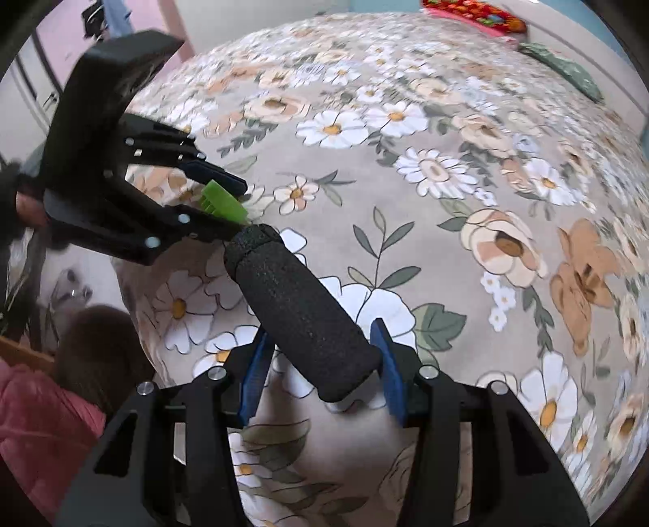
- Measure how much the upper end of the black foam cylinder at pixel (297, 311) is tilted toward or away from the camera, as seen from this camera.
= Away from the camera by 19 degrees.
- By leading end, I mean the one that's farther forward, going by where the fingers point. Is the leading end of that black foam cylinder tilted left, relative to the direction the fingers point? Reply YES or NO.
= YES
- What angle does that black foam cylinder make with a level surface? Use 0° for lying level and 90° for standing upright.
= 4 degrees.
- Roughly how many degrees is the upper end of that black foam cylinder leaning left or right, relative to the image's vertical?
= Left by 38 degrees.
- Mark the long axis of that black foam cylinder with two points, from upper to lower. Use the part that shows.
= (238, 233) and (359, 385)
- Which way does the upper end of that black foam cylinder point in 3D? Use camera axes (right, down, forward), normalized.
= (-0.63, -0.70, 0.34)
